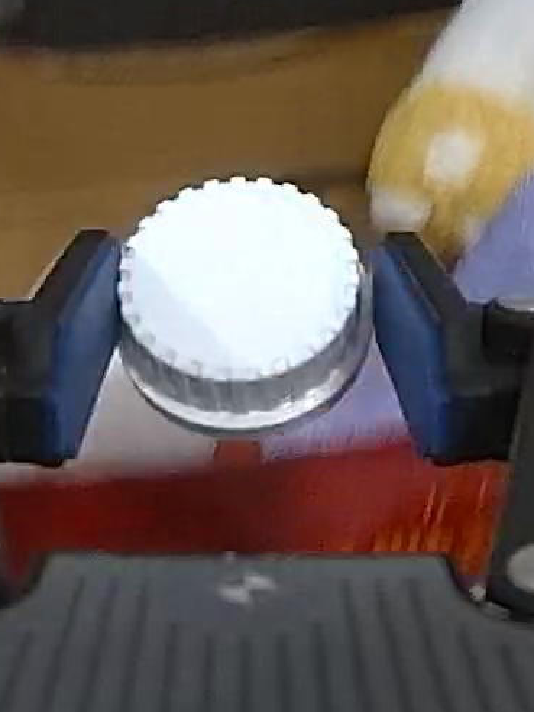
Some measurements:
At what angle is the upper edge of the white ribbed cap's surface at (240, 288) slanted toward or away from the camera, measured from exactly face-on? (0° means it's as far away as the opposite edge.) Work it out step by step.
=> Normal (right, down, forward): [-0.07, -0.52, -0.85]
Result: away from the camera by 35°
